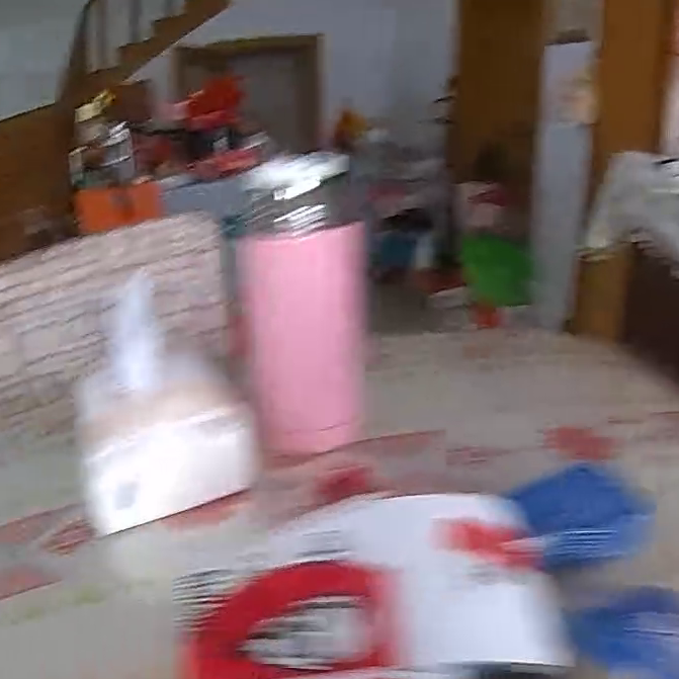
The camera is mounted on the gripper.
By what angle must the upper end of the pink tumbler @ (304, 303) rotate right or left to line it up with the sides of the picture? Turn it right by 2 degrees.
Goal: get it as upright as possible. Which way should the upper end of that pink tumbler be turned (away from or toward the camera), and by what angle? Turn it toward the camera by 5 degrees.
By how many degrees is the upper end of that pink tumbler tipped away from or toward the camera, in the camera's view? Toward by 11 degrees.
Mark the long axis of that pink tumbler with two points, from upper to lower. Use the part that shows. (301, 155) and (310, 453)
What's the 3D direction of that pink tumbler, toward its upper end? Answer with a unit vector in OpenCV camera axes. (-0.03, -0.97, -0.23)
